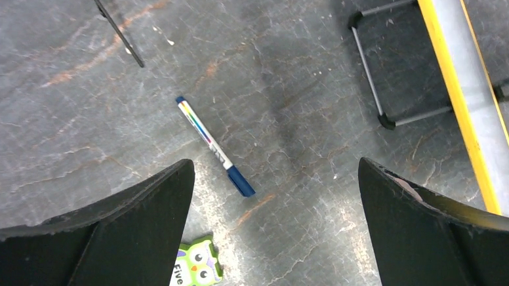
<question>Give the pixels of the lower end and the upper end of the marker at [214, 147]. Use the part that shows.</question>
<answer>[250, 196] and [177, 97]</answer>
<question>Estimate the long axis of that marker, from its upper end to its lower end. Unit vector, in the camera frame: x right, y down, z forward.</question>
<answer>x=0.59, y=0.81, z=0.03</answer>
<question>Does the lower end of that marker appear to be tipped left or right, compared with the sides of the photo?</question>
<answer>right</answer>
